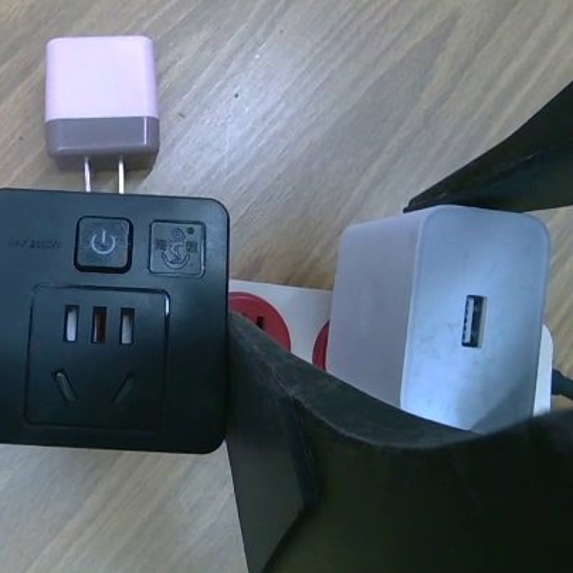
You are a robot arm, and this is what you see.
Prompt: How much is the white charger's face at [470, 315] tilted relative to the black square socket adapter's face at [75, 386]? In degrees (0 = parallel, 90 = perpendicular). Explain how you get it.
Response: Normal (right, down, forward): [0.23, -0.01, -0.97]
Other normal: [0.31, -0.01, -0.95]
Result: 5 degrees

